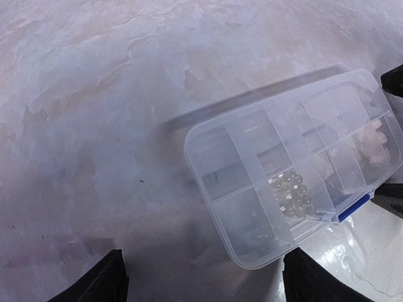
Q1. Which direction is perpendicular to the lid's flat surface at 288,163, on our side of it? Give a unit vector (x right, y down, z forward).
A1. [0.04, -0.25, -0.97]

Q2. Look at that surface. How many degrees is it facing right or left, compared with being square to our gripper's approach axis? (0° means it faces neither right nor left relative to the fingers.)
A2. right by 4°

